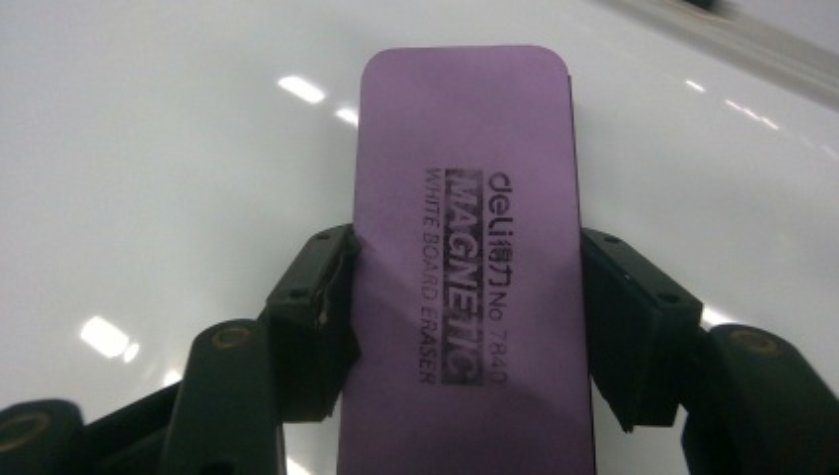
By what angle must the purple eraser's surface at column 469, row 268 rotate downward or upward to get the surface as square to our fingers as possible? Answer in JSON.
{"turn": "down", "degrees": 30}
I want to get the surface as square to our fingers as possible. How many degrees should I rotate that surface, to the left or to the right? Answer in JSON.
{"turn": "right", "degrees": 6}
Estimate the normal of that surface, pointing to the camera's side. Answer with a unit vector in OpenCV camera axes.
[-0.09, -0.20, -0.98]
